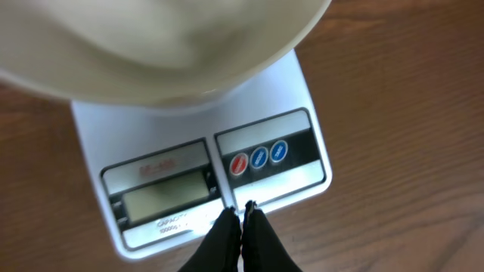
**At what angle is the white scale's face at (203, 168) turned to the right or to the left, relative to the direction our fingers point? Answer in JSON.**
{"direction": "right", "degrees": 10}

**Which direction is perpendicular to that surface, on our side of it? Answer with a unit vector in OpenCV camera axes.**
[0.16, -0.01, -0.99]

